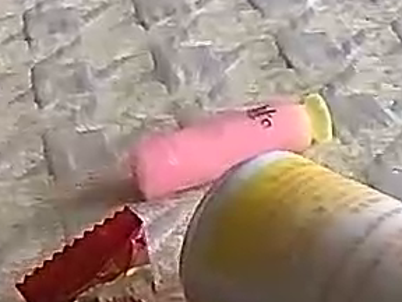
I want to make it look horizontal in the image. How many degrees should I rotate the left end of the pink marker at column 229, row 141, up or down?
Turn it up by 19 degrees.

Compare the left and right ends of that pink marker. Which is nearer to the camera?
Left.

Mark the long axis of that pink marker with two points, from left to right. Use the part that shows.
column 132, row 175 and column 327, row 109

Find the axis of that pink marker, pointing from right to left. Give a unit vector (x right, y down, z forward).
[-0.92, 0.30, -0.25]

